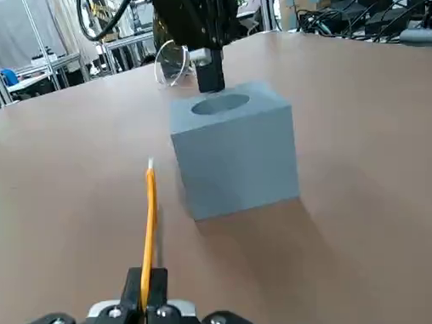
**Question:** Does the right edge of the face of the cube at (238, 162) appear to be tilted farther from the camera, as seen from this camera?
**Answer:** Yep

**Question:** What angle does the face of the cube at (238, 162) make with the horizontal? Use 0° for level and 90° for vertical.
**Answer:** 87°

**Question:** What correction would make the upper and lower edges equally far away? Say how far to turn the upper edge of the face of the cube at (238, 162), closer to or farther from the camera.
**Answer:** Turn it farther from the camera by 27°

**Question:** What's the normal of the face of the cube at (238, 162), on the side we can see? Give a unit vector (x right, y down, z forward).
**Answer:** [0.16, 0.45, -0.88]

